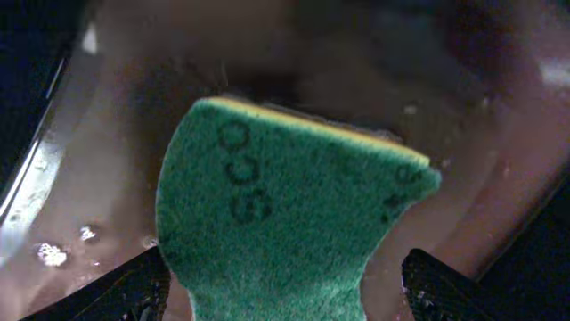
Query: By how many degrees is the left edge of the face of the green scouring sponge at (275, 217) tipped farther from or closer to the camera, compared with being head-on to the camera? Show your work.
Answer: Normal (right, down, forward): (-0.04, 0.36, -0.93)
Result: farther by 4 degrees
